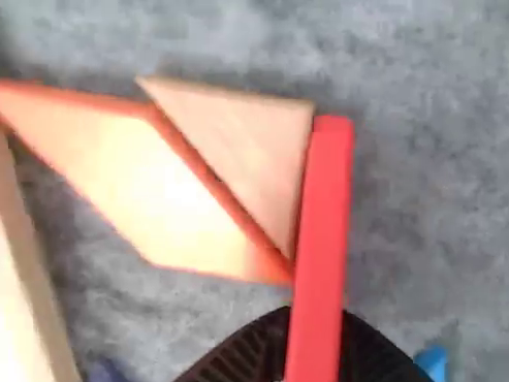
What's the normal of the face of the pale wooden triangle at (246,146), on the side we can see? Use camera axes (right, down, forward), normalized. x=-0.20, y=0.32, z=-0.92
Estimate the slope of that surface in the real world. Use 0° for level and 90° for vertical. 1°
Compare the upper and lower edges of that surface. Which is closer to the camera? the upper edge
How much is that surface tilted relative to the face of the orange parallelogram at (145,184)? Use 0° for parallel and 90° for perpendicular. 3°
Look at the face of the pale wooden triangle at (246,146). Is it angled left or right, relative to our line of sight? left
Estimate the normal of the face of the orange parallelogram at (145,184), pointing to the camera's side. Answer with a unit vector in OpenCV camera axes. x=-0.21, y=0.38, z=-0.90
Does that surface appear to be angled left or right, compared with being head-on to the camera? left
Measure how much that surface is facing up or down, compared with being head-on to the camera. 24° down
